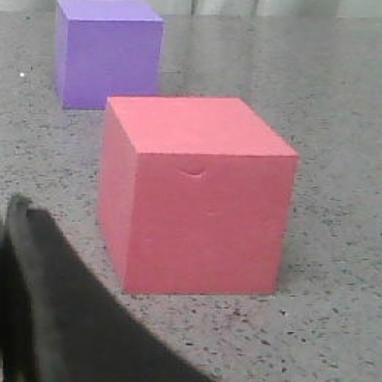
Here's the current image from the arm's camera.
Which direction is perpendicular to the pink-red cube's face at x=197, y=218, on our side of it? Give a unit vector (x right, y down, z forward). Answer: x=0.22, y=0.44, z=-0.87
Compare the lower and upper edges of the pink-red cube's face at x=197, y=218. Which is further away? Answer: The lower edge
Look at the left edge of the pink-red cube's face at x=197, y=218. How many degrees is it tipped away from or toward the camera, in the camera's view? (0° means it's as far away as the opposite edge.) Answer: Toward the camera by 15°
